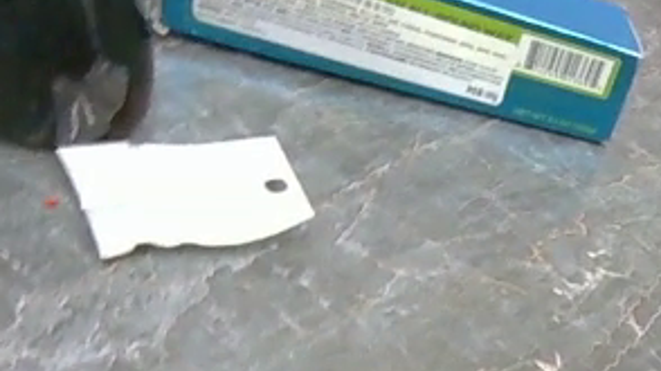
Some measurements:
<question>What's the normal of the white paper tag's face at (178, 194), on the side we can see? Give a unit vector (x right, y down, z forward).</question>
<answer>x=0.06, y=-0.75, z=-0.66</answer>
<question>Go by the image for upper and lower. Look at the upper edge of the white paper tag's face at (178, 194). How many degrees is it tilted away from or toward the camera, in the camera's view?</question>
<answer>Away by 47 degrees</answer>
